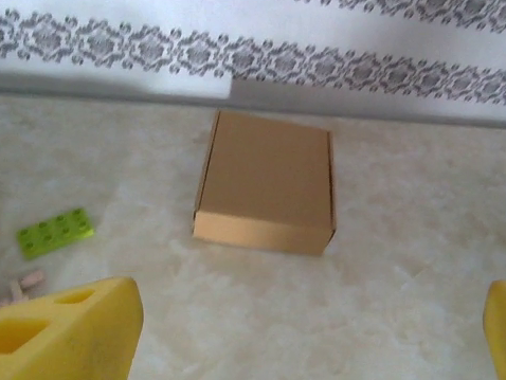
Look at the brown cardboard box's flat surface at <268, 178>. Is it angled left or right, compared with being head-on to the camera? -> right
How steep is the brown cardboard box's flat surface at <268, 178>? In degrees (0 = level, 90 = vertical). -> 0 degrees
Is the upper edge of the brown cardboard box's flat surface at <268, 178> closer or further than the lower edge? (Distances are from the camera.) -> further
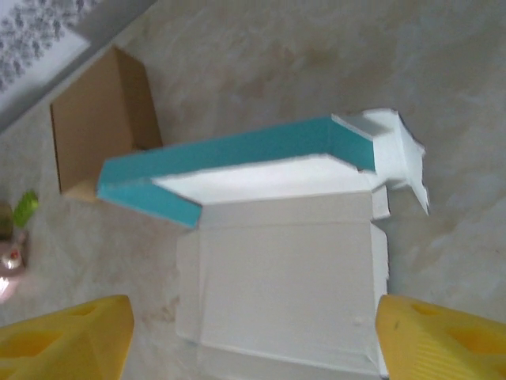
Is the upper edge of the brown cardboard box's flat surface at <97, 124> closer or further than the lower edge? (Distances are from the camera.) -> further
